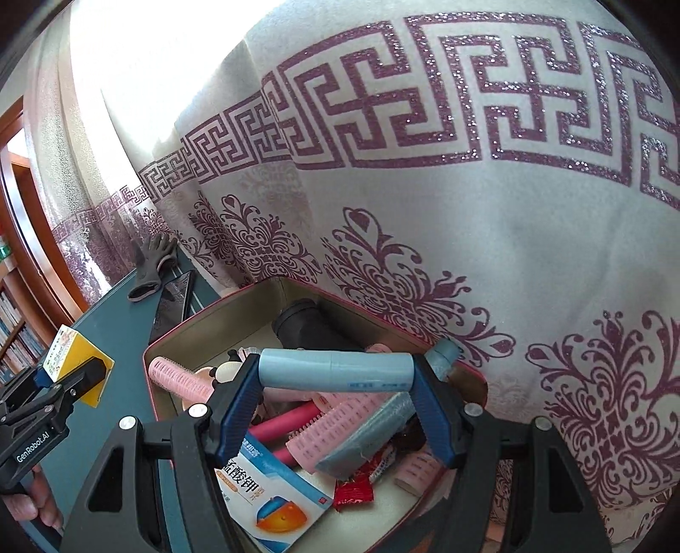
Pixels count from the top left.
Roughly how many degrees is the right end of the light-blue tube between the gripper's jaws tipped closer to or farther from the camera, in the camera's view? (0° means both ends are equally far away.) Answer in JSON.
{"direction": "closer", "degrees": 3}

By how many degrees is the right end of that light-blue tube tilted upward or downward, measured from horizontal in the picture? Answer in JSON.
{"direction": "down", "degrees": 3}

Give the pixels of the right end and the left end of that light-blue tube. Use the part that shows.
413,373 and 258,366

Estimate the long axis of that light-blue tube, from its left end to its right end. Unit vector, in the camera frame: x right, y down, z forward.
(1.00, 0.03, -0.04)

